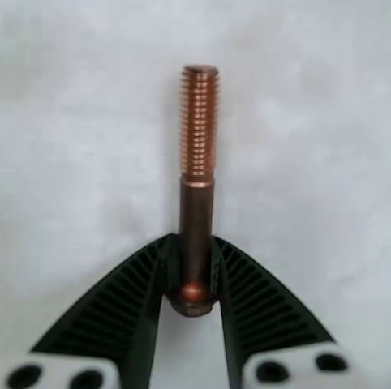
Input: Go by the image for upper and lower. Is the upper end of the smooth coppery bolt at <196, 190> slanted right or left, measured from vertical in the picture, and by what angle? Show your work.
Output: Ends: upper <199, 65>; lower <193, 315>
Result: Right by 1°.
